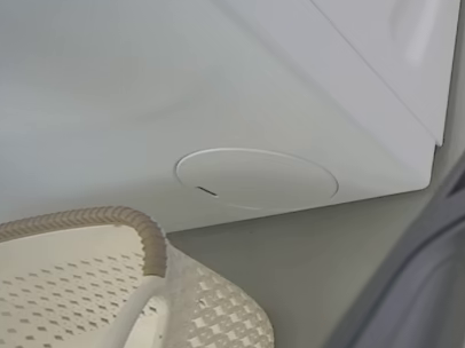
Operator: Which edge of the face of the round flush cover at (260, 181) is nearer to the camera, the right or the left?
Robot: Right.
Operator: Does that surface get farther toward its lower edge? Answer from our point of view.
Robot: Yes.
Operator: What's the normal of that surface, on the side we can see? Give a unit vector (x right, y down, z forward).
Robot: (-0.22, 0.88, -0.41)
